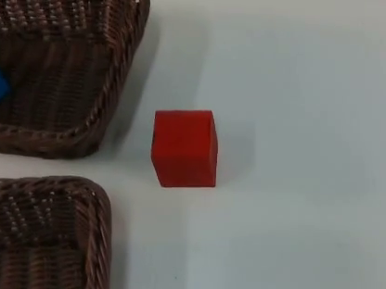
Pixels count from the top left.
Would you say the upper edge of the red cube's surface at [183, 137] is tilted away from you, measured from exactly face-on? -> Yes.
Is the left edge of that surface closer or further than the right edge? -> Further.
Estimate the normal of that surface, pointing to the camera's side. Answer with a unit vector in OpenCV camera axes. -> (-0.13, -0.59, -0.80)
